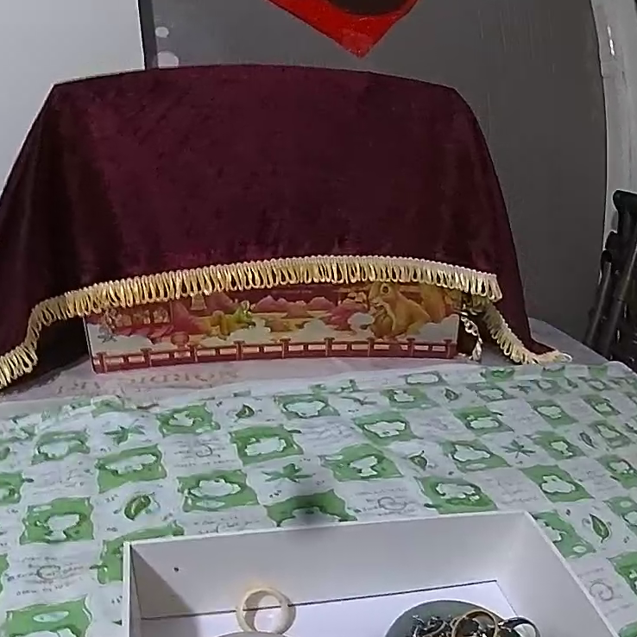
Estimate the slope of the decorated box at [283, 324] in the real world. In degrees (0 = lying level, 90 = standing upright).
4°.
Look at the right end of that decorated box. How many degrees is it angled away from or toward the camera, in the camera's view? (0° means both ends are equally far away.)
Away by 11°.
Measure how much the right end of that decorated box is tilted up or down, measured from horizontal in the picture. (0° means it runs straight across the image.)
Up by 4°.
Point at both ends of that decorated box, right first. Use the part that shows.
[478, 320] and [88, 349]
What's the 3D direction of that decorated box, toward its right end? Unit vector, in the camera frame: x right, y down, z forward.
[0.97, -0.08, 0.23]
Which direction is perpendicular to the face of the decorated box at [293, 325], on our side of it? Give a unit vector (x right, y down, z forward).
[0.24, 0.28, -0.93]
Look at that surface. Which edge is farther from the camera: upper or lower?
Lower.
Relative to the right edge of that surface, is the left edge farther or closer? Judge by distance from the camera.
Closer.
